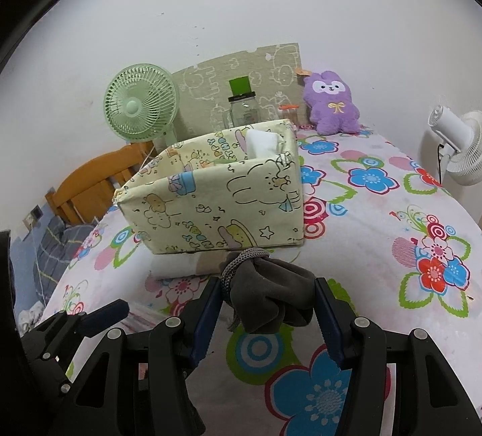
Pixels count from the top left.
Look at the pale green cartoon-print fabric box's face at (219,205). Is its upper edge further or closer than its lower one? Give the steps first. Normal (right, down, forward): x=-0.15, y=0.64, z=-0.76
Result: closer
